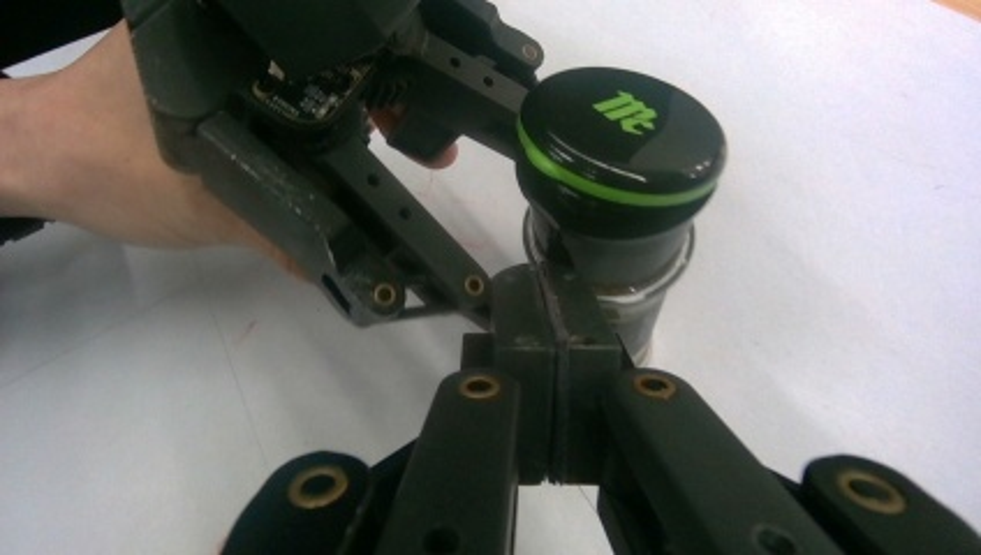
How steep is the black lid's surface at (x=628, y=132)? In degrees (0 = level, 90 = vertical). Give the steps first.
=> Normal (right, down, forward): x=0.01, y=-0.57, z=-0.82
Up: x=-0.12, y=-0.49, z=-0.86
Result: 9 deg
